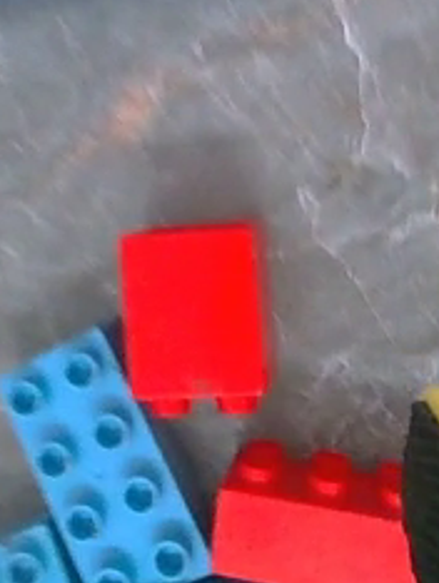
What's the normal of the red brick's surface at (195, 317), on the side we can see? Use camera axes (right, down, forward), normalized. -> x=-0.15, y=0.08, z=-0.98
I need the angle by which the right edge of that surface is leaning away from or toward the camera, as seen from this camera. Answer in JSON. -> {"direction": "toward", "degrees": 10}
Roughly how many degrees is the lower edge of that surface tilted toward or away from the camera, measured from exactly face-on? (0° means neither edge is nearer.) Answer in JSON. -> {"direction": "away", "degrees": 6}
